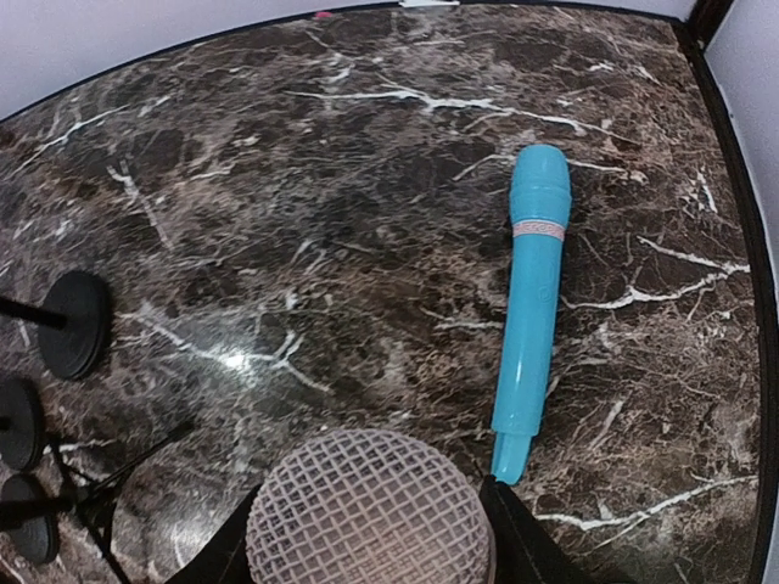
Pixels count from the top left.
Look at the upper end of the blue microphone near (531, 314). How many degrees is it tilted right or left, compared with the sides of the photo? Right by 6°
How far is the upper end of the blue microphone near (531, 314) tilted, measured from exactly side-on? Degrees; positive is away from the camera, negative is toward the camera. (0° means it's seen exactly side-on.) 7
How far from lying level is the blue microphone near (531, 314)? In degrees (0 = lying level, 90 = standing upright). 5°
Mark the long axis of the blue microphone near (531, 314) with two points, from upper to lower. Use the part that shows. (540, 145) and (505, 483)
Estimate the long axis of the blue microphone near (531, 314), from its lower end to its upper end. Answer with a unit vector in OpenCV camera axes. x=0.14, y=-0.98, z=0.12
